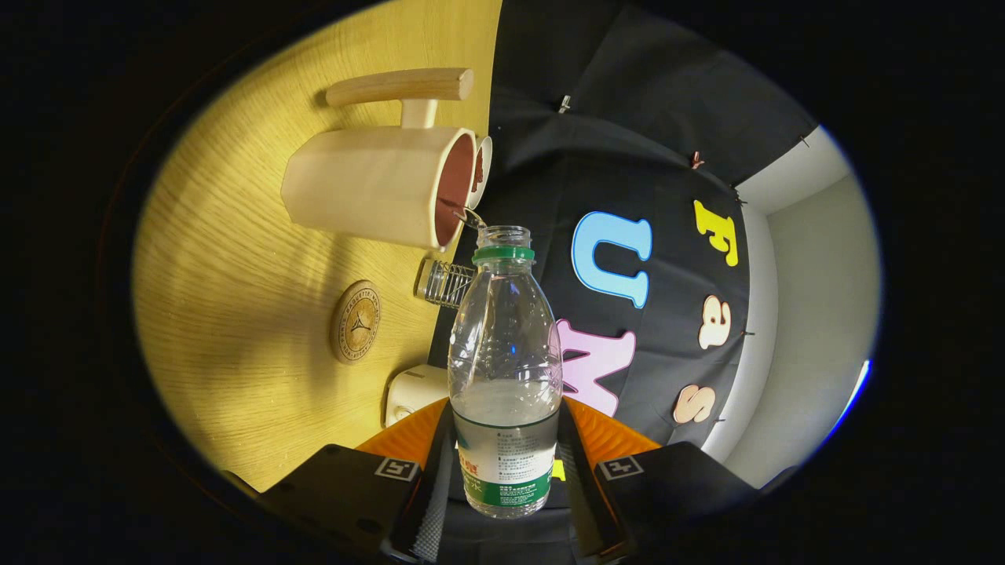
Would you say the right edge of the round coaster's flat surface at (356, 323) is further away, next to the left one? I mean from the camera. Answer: yes
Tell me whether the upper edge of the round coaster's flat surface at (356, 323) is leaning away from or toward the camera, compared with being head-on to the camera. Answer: toward
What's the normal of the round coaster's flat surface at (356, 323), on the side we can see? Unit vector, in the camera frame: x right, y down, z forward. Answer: x=0.99, y=0.15, z=0.00
